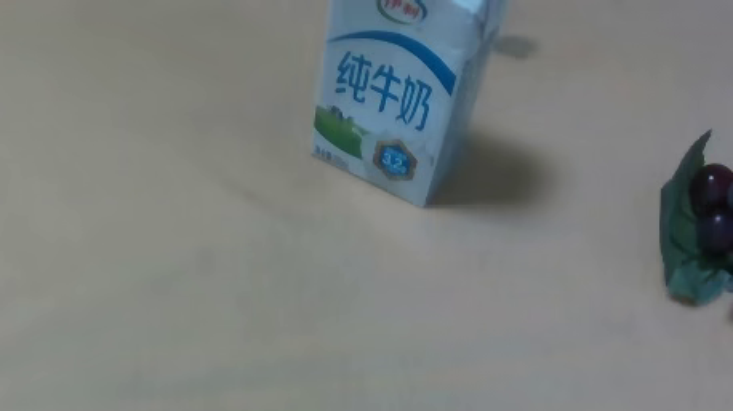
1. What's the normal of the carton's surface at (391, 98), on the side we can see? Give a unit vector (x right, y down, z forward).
[-0.48, 0.58, -0.65]
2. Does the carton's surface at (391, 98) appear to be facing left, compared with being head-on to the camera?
yes
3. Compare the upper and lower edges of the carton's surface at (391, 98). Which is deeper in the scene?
lower
